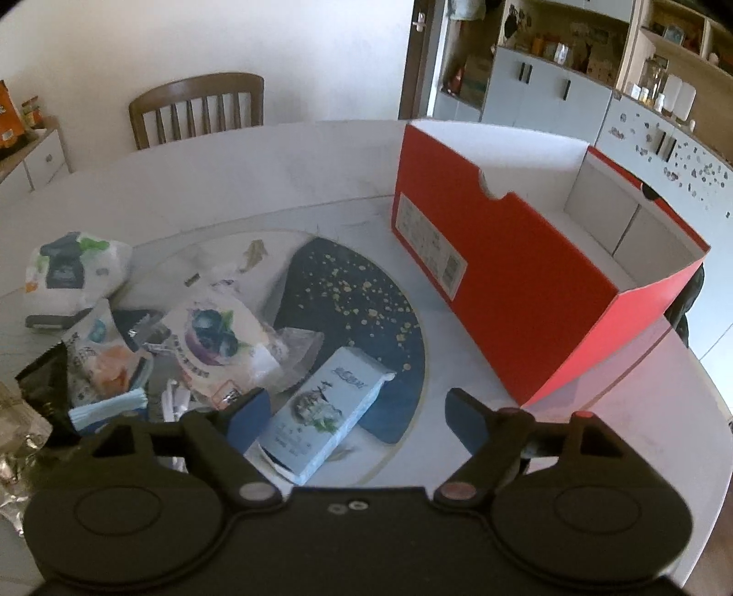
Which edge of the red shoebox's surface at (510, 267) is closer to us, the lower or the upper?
Upper
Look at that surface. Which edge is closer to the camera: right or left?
Right
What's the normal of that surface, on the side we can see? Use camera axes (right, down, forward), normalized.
(-0.91, 0.21, -0.35)
